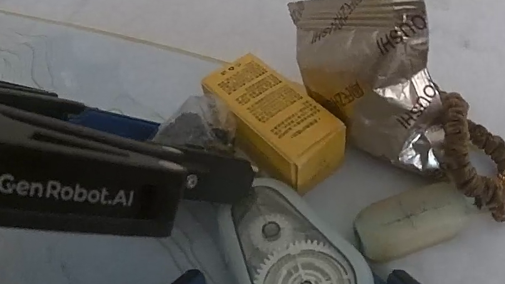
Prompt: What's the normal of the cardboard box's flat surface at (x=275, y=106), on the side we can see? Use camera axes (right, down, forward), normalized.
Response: (-0.14, -0.63, -0.77)

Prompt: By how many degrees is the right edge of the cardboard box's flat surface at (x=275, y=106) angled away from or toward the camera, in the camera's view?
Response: 8 degrees toward.

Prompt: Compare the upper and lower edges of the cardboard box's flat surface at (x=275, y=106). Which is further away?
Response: Upper.

